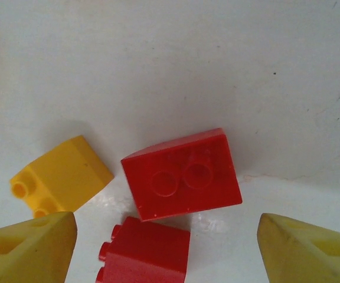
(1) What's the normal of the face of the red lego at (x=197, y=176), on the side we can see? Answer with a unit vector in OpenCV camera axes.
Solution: [-0.27, 0.20, -0.94]
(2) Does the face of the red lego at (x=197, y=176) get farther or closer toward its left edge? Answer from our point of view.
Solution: Farther
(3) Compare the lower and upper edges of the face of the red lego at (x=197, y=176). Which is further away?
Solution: Lower
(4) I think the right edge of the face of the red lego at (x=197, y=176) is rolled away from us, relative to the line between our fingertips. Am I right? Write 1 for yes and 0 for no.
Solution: 0
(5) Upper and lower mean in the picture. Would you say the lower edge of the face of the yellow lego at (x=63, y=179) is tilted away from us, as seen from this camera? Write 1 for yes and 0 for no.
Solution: 0
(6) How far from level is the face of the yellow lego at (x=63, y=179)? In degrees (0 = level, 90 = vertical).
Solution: 45°
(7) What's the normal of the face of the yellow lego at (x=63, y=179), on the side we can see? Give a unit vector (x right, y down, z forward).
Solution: [0.43, -0.29, -0.86]
